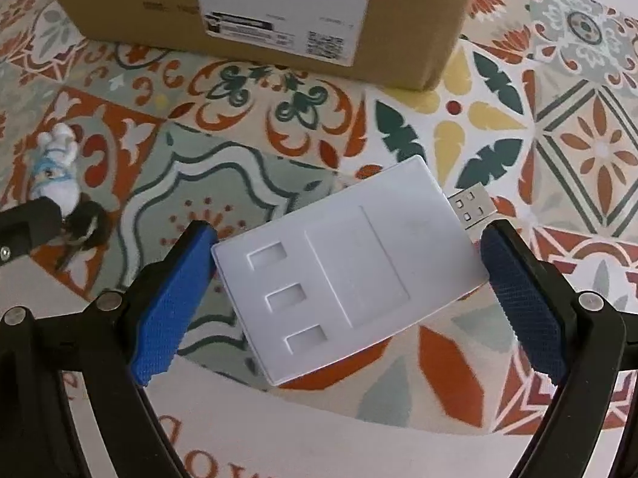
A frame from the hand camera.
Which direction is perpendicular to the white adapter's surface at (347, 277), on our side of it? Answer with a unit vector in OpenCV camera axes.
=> [-0.06, -0.17, -0.98]
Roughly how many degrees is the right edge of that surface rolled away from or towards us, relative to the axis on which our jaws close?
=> 0°
